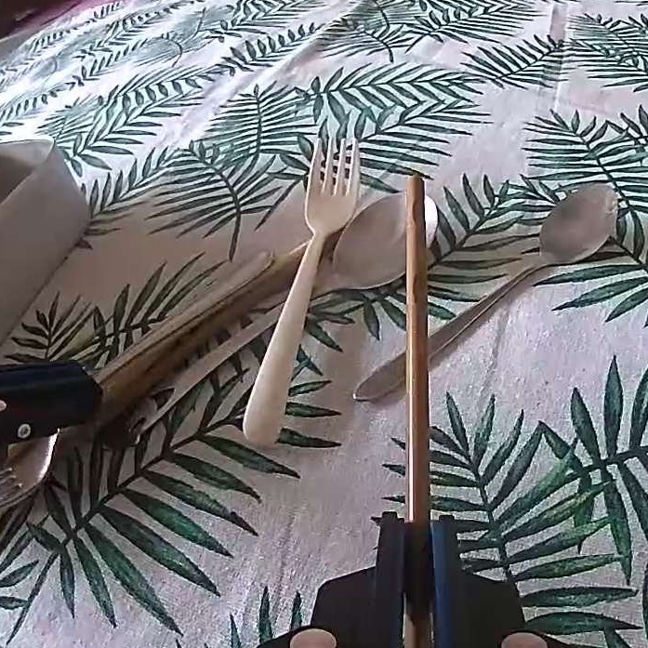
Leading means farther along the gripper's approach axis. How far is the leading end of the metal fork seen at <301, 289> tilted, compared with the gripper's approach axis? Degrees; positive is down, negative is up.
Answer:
-39
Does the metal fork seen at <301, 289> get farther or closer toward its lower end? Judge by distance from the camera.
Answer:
Closer
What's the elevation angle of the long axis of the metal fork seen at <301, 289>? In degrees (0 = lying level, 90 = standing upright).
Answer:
3 degrees
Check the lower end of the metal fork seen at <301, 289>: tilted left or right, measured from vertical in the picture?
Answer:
Left
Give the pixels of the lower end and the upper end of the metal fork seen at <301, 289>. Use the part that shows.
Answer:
<257, 444> and <351, 137>
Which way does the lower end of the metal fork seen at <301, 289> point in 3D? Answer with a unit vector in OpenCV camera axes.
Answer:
x=-0.18, y=0.73, z=-0.66
